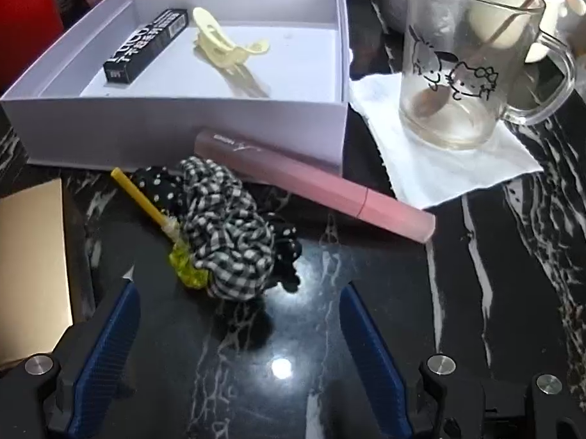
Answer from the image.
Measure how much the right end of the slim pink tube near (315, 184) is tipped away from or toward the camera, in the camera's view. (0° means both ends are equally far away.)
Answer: 2 degrees away
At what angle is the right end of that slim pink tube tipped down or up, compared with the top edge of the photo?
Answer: 21 degrees down
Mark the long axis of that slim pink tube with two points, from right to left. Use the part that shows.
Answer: (433, 231) and (196, 138)
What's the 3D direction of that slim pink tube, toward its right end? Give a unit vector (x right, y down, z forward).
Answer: [0.93, 0.37, 0.01]
